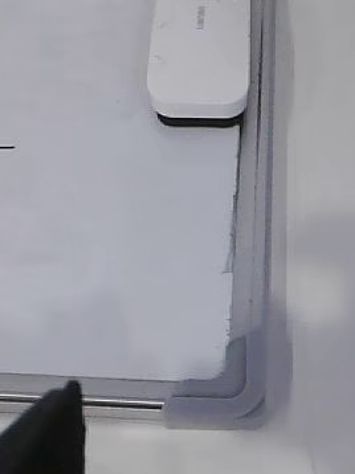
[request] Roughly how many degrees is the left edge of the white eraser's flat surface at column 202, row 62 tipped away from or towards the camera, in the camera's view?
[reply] 5 deg away
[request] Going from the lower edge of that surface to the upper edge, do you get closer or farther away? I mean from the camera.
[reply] farther away
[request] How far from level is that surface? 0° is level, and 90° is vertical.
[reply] 2 deg
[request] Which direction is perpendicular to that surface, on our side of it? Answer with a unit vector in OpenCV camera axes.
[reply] (-0.09, -0.57, -0.82)
